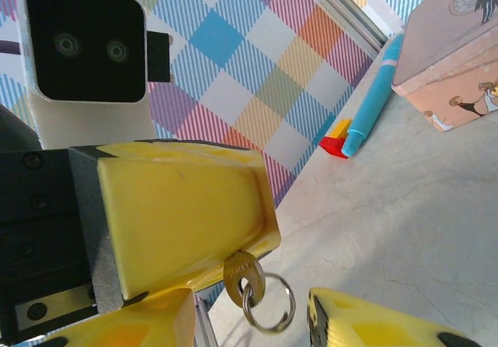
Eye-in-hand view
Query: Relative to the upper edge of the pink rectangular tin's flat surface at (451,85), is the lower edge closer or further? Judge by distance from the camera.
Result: Further
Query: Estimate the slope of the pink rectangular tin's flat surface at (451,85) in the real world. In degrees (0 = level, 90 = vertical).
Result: 89 degrees
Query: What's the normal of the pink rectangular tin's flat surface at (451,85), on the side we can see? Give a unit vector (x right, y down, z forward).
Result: [-0.37, 0.78, -0.51]
